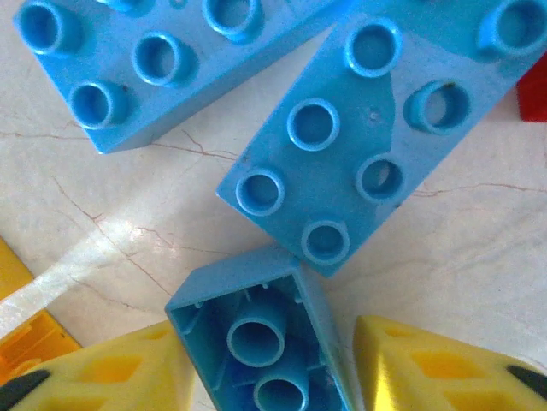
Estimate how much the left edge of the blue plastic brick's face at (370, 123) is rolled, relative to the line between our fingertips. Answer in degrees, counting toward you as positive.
-7
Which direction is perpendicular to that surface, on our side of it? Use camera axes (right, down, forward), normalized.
(-0.12, 0.21, -0.97)
